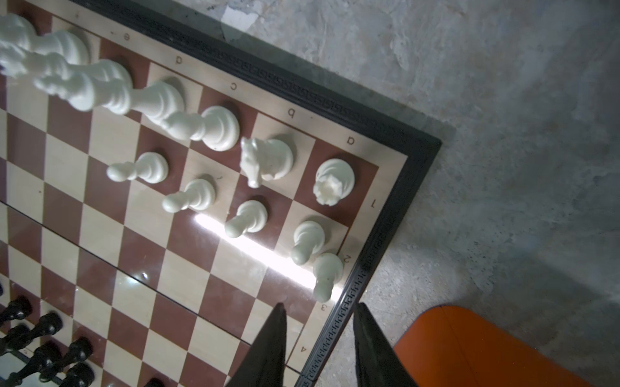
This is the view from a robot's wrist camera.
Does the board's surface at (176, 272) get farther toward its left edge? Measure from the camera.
yes
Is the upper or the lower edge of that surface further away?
the lower edge
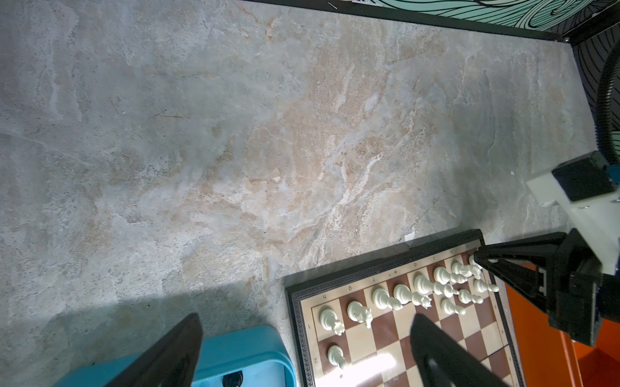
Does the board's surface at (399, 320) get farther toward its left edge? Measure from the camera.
no
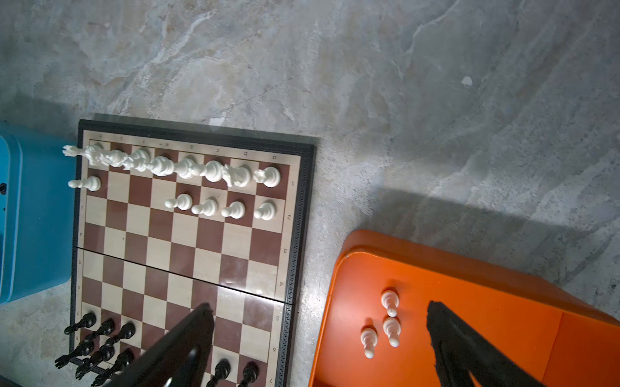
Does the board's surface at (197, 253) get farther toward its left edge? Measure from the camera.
yes
